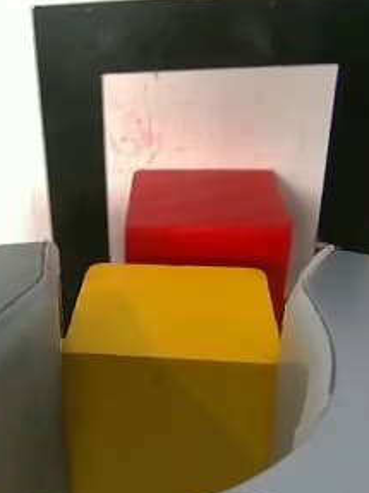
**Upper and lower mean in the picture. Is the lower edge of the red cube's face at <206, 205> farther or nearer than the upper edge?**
Nearer

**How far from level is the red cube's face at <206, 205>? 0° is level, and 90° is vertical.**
89°

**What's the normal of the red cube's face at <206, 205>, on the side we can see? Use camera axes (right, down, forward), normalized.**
x=0.03, y=-0.89, z=-0.45

